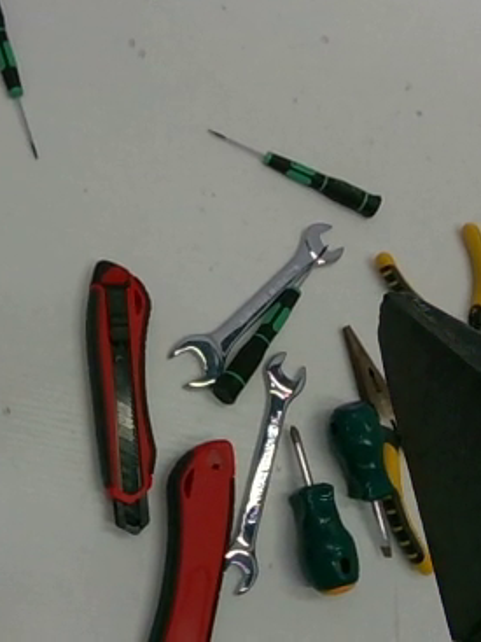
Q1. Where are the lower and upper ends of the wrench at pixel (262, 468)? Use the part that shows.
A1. (231, 592) and (289, 355)

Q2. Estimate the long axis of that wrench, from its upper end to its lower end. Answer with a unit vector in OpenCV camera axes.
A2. [-0.26, 0.88, -0.40]

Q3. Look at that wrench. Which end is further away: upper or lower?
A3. Upper

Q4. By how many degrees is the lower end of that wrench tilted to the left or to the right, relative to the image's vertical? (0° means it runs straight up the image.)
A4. 14 degrees left

